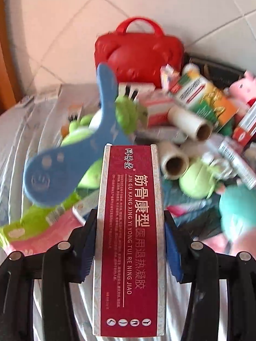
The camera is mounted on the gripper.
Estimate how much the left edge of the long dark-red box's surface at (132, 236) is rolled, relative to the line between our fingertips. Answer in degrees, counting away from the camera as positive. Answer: 2
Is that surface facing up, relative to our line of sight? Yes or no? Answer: yes
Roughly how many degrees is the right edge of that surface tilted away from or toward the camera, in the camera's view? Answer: 0 degrees
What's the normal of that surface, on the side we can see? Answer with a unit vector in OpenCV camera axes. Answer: (-0.03, -0.60, -0.80)
